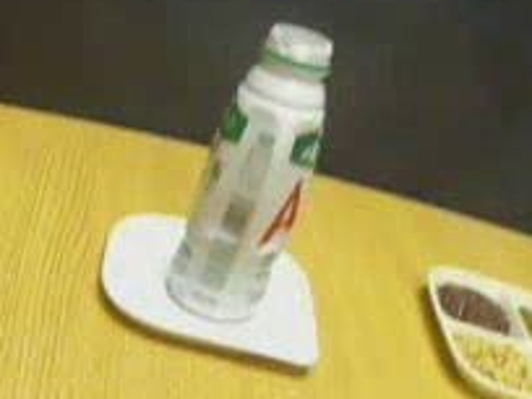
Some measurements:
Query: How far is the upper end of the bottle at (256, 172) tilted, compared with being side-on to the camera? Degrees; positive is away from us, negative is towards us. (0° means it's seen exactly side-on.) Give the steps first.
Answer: Ends: upper (302, 27); lower (204, 316)
Axis, lower to upper (right, down, forward): [0.30, -0.90, -0.32]
Result: -17
